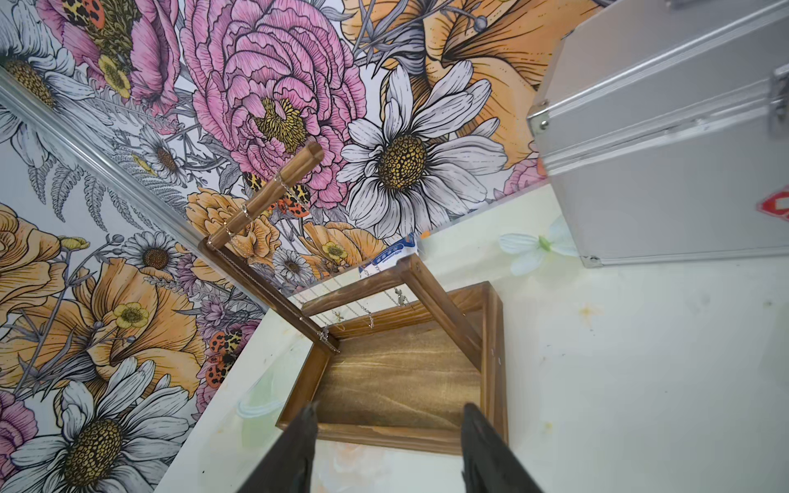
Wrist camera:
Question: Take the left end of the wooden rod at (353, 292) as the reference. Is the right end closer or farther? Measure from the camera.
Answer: closer

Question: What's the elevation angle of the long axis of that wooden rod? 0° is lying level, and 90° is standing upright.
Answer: 0°

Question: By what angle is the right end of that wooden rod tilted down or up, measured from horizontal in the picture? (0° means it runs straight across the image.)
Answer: up by 21°

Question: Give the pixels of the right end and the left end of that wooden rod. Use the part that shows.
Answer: (401, 273) and (302, 311)

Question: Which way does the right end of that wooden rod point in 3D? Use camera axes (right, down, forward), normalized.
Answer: (0.78, -0.33, -0.54)

